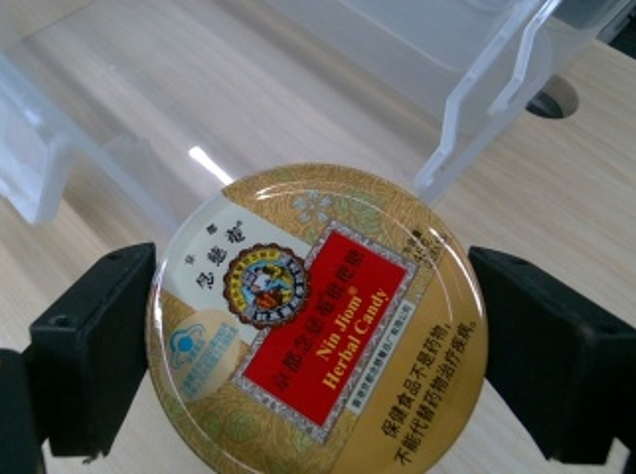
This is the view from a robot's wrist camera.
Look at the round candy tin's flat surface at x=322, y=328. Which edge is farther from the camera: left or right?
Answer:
right
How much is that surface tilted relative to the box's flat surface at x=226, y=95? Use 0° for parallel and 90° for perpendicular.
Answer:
13 degrees
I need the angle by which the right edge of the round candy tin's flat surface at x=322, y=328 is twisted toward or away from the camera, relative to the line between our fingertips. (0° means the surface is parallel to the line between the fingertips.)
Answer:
0 degrees
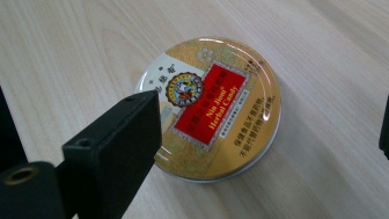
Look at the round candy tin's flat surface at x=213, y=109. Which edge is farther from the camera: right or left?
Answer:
left
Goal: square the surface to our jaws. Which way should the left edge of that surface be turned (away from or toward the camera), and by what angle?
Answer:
turn it 3 degrees toward the camera
